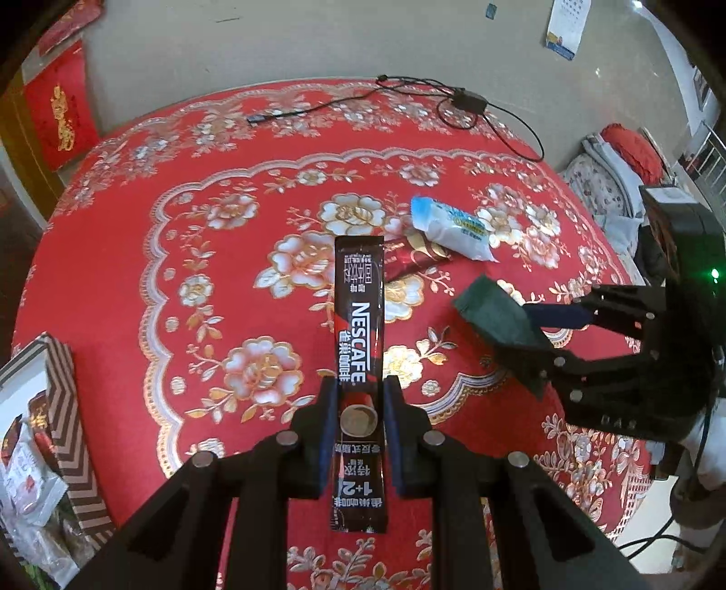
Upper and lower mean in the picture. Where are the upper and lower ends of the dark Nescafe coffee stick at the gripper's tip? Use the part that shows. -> 358,236 and 360,533
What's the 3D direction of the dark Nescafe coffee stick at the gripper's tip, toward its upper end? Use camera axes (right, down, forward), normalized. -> [-0.01, -0.92, 0.39]
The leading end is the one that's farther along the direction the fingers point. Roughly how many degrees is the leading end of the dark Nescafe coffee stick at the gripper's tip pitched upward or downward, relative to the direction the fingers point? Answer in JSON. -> {"direction": "up", "degrees": 55}
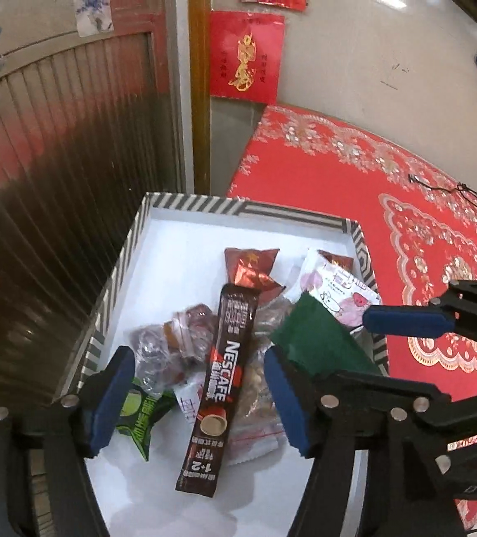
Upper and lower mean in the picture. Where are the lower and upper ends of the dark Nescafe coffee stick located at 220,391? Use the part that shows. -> 191,493 and 243,286
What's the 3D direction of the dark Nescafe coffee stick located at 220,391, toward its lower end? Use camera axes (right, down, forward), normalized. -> [-0.18, 0.92, -0.35]
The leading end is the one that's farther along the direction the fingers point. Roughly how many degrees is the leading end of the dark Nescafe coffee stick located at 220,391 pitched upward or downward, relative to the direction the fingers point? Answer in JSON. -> {"direction": "up", "degrees": 59}
